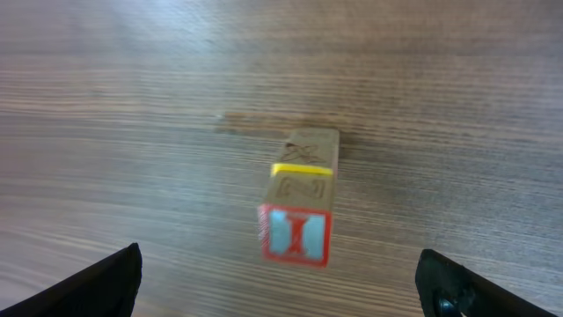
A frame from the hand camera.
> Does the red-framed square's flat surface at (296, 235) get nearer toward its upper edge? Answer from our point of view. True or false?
True
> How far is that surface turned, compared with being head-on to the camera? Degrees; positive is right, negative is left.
-12
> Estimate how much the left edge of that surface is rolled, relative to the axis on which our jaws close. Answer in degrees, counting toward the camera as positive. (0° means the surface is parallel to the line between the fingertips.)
-13
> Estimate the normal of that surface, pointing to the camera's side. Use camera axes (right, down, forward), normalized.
[-0.22, 0.32, -0.92]
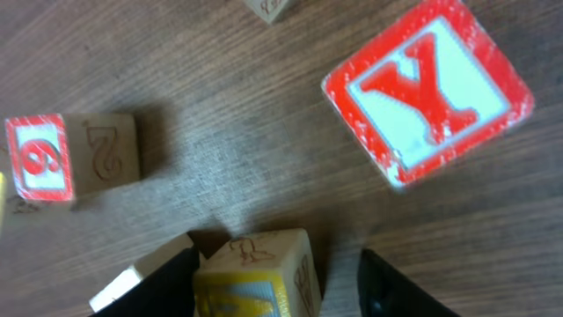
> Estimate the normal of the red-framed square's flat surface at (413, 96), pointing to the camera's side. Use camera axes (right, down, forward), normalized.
[-0.34, 0.16, -0.93]
